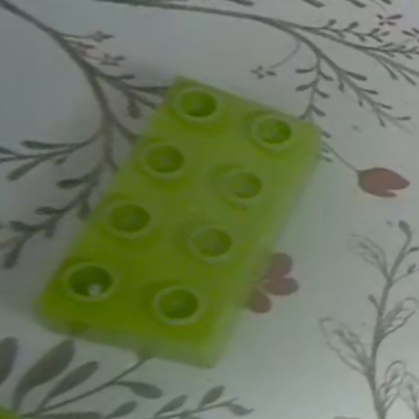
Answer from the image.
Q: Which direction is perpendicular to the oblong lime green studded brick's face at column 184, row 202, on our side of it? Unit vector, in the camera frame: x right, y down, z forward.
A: x=-0.18, y=-0.38, z=-0.91
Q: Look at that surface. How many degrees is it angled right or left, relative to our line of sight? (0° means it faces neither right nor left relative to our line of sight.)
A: Left by 12 degrees.
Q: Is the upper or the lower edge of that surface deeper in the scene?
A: Upper.
